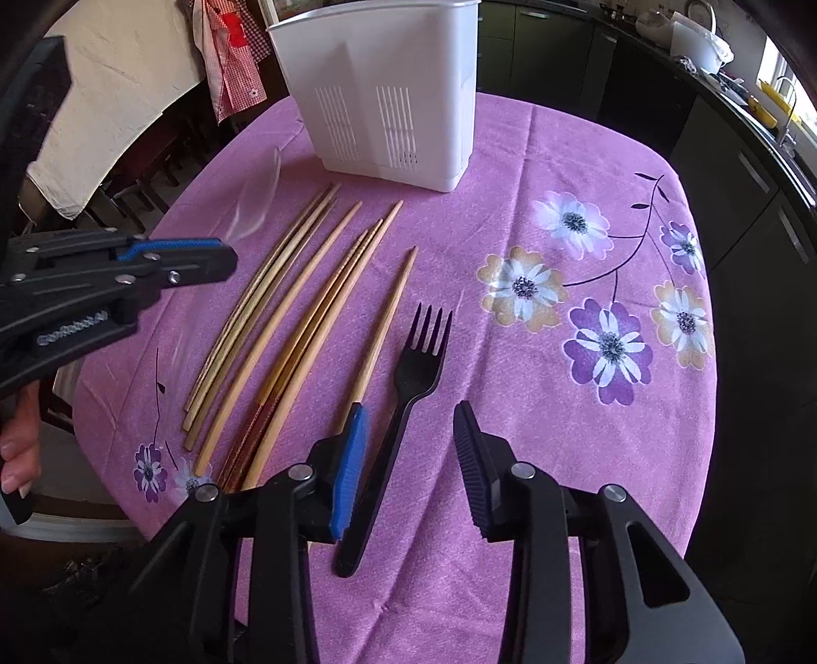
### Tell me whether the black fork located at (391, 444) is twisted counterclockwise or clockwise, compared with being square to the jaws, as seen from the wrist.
clockwise

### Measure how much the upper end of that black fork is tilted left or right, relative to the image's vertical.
right by 20 deg

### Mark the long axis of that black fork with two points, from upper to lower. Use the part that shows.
(438, 308) and (341, 576)

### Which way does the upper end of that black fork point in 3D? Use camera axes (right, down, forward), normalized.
x=0.33, y=-0.88, z=0.34

